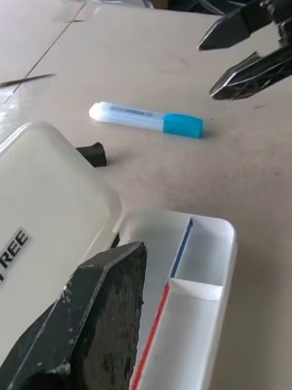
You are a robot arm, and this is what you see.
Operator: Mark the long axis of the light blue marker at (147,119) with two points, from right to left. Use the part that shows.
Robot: (202,128) and (89,110)
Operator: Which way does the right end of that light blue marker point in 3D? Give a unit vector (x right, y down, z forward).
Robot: x=0.95, y=0.16, z=-0.27
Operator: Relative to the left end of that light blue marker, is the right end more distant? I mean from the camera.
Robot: no
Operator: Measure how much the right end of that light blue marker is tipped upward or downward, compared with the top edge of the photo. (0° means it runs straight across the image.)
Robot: downward by 9°
